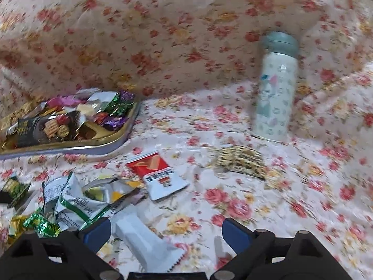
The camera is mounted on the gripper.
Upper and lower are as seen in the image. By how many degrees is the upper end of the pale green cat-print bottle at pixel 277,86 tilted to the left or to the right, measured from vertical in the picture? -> right by 9 degrees
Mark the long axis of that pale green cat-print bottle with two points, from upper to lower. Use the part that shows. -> 282,32 and 266,139
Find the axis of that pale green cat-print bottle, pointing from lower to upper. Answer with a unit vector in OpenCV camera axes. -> x=0.14, y=-0.95, z=-0.27
